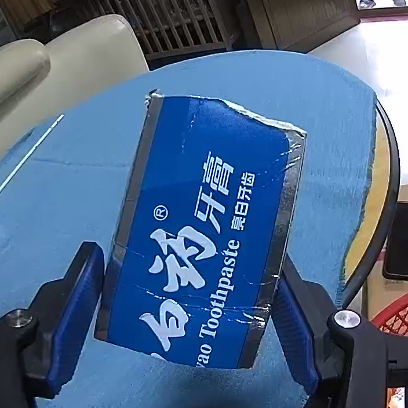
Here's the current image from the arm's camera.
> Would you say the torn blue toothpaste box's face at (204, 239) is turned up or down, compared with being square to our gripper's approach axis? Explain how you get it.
Normal (right, down, forward): x=-0.08, y=-0.08, z=-0.99
Fingers: x=-0.07, y=-0.39, z=0.92
Result: Up
